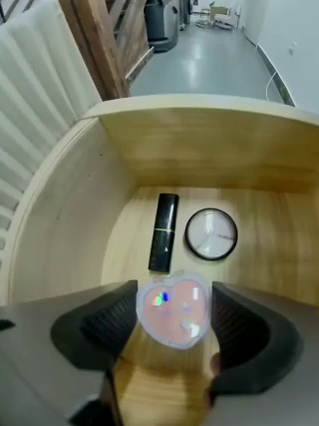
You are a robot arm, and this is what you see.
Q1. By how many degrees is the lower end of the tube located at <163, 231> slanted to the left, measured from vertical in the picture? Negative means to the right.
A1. 7

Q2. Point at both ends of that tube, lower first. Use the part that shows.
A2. <158, 271> and <168, 193>

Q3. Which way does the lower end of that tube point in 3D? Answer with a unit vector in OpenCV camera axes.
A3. [-0.14, 0.97, -0.20]

